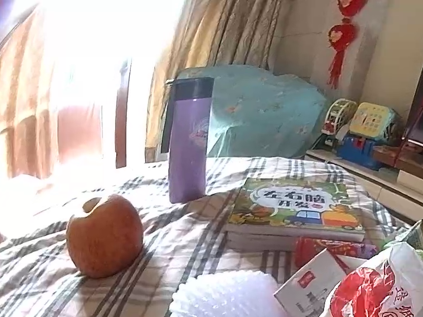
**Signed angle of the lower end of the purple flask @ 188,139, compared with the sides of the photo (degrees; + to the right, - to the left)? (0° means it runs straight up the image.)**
-4

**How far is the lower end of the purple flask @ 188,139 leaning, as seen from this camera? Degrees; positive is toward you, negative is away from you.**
-9

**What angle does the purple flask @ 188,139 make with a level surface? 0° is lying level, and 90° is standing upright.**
88°

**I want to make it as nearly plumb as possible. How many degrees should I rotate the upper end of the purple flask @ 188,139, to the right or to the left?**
turn it 1° left

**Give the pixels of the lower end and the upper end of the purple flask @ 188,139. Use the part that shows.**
187,202 and 195,77

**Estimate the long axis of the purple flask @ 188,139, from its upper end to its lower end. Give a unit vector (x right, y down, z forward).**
(0.00, 0.98, 0.22)

